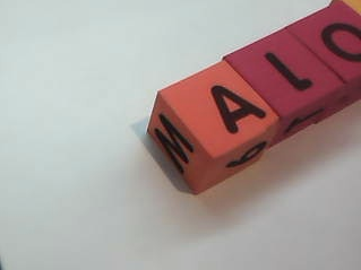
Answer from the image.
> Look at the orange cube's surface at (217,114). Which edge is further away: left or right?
right
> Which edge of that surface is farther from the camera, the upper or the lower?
upper
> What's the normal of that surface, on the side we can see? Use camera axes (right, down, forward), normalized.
x=0.18, y=-0.48, z=-0.86
